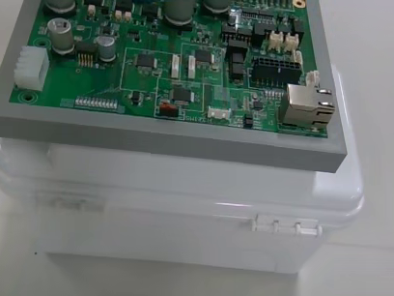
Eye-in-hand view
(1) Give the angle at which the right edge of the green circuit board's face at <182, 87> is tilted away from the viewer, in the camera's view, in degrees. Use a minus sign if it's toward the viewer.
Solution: 9
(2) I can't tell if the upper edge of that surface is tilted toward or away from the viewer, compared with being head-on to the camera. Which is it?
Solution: Away from the viewer.
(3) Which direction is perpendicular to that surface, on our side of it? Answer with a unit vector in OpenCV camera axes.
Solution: x=0.12, y=-0.72, z=-0.69
